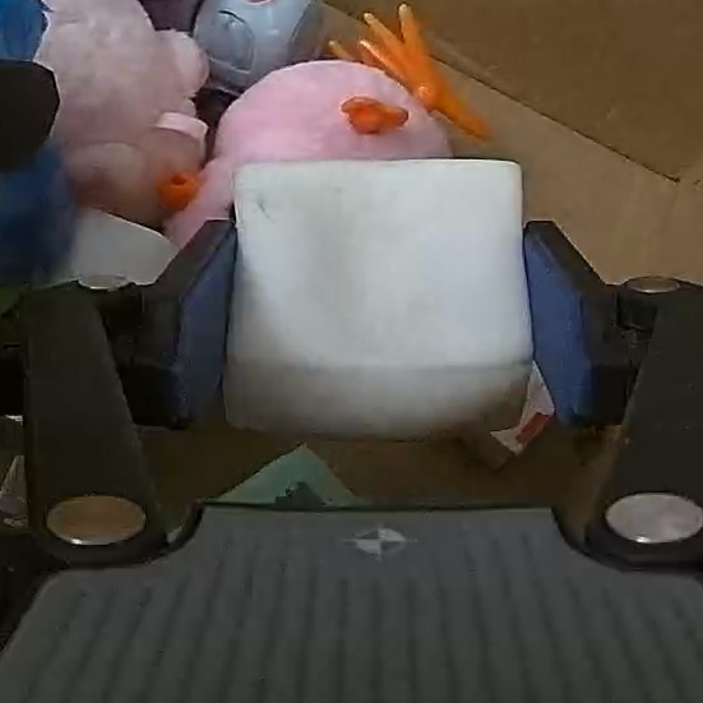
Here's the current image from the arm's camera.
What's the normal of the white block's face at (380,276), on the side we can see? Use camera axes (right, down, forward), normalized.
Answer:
[-0.05, -0.37, -0.93]
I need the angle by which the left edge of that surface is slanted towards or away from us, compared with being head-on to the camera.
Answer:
away by 1 degree
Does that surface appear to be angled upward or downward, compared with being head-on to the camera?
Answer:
up
